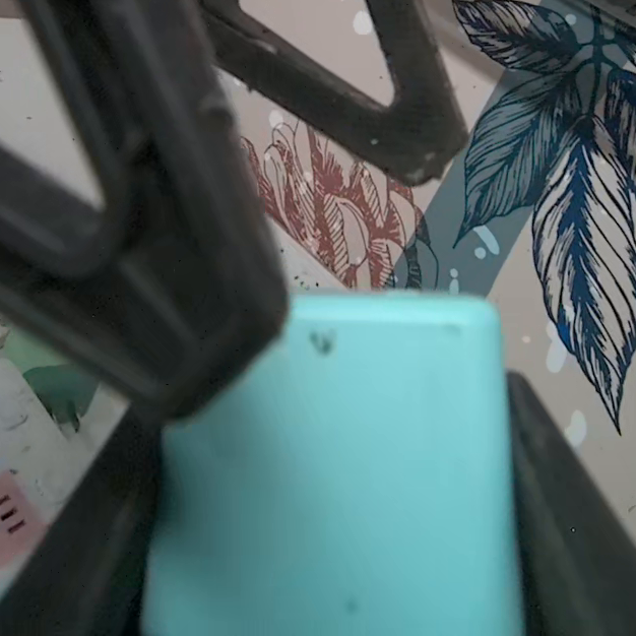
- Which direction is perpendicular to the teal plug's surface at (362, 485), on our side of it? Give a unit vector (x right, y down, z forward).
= [-0.07, -0.02, -1.00]
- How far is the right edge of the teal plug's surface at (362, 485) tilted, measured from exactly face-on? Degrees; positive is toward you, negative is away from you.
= 1
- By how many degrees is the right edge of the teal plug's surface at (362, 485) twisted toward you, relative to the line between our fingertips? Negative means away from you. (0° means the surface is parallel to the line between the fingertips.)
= 3
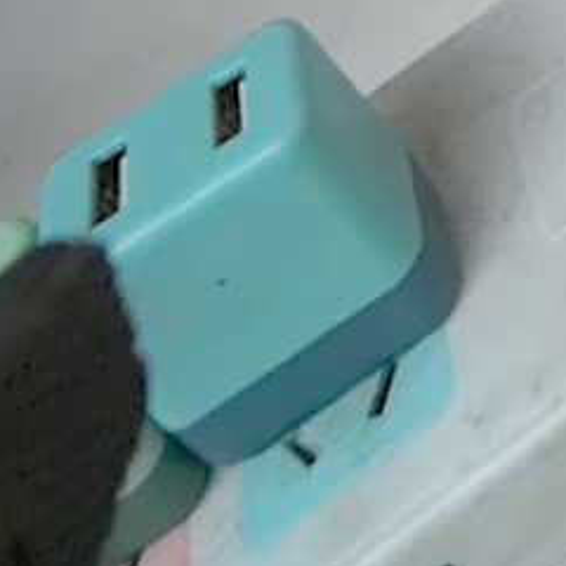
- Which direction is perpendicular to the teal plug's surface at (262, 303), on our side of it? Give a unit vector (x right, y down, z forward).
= [0.16, 0.70, -0.70]
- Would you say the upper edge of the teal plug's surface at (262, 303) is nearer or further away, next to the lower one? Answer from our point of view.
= Nearer.
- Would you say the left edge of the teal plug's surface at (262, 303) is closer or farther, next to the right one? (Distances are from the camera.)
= Closer.
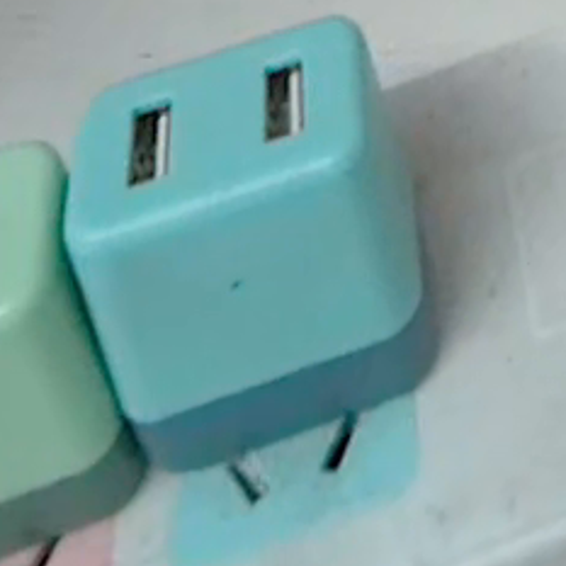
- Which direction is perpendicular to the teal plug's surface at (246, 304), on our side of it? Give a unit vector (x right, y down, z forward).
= [0.08, 0.76, -0.65]
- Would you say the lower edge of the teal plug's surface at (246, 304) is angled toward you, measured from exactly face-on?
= No.
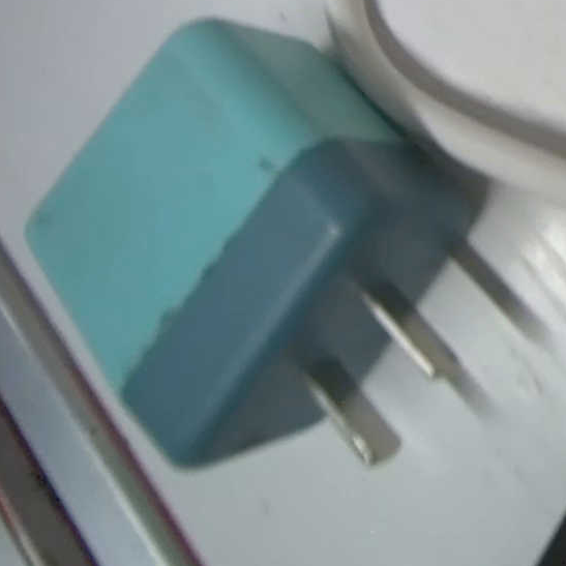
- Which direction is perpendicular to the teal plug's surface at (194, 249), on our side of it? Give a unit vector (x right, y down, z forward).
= [-0.69, 0.02, -0.72]
